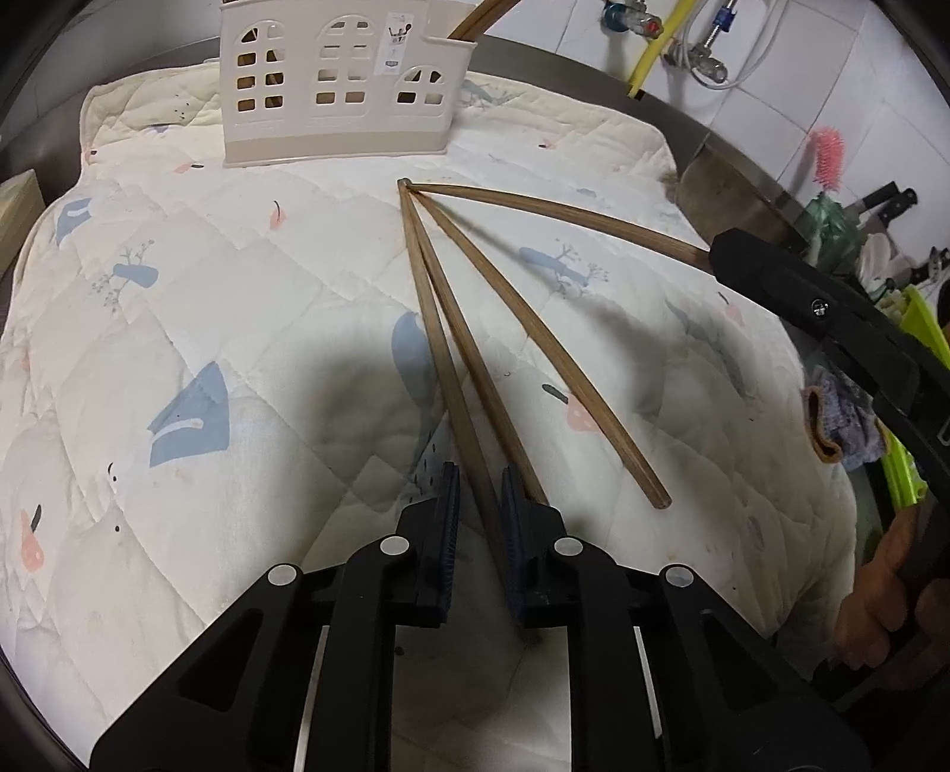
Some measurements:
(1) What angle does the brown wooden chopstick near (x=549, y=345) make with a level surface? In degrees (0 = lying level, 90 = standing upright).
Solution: 0°
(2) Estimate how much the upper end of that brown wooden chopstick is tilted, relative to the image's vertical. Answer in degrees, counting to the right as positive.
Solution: -38
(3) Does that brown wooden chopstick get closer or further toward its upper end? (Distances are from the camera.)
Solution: further
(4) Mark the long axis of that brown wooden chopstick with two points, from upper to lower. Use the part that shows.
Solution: (x=418, y=193) and (x=666, y=507)
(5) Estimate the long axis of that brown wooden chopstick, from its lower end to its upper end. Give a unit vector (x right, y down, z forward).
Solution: x=-0.52, y=-0.78, z=0.34
